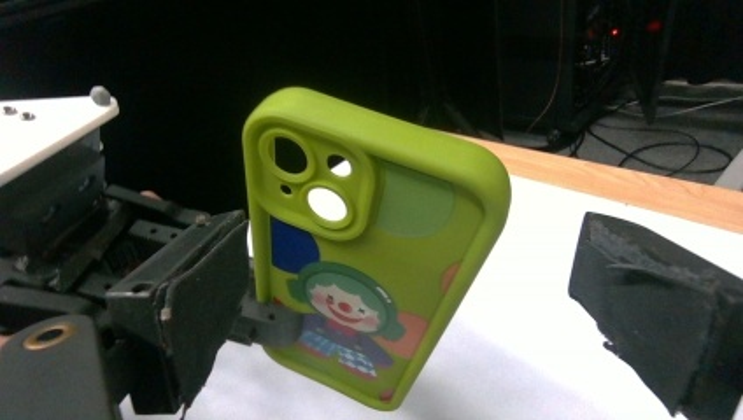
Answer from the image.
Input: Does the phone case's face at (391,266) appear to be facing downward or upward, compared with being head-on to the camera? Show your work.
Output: Normal (right, down, forward): [-0.34, 0.59, -0.73]
Result: Downward.
